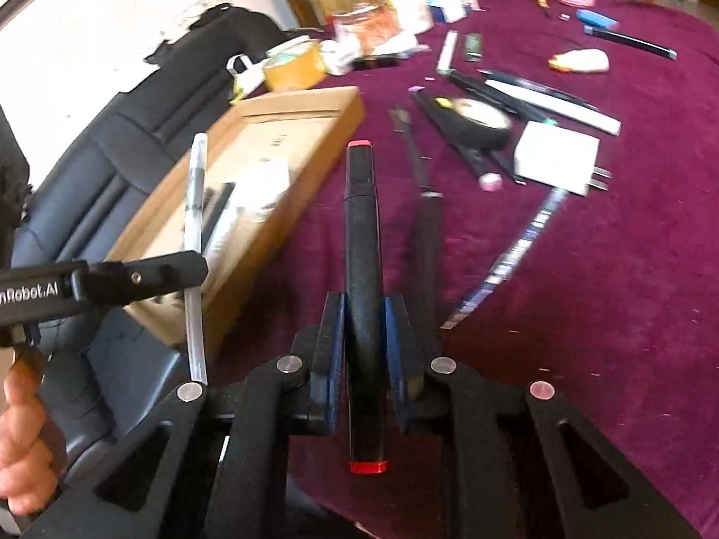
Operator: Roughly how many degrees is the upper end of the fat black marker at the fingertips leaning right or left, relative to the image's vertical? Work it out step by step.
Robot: Ends: upper [359, 140]; lower [368, 474]
Result: left by 2°
